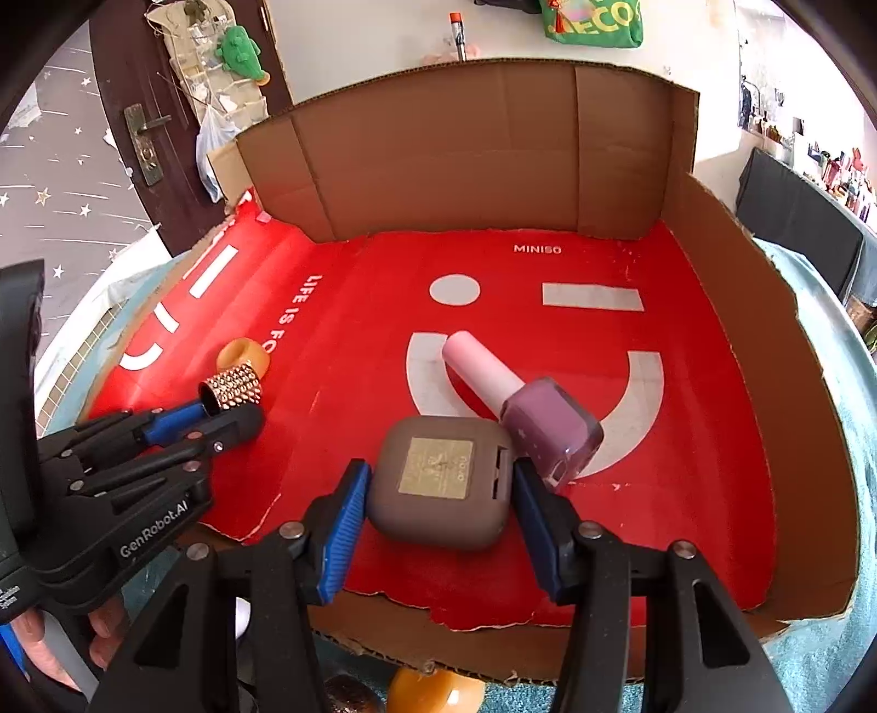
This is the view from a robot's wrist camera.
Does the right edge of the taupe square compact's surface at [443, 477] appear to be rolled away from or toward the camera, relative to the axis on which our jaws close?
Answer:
toward
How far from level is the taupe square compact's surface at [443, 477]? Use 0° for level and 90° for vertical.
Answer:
1 degree
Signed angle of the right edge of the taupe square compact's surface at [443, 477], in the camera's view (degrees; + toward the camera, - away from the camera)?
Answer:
8
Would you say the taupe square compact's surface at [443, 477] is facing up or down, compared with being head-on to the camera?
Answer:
up
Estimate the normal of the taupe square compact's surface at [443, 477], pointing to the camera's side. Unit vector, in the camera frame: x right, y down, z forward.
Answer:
x=-0.14, y=-0.68, z=-0.72
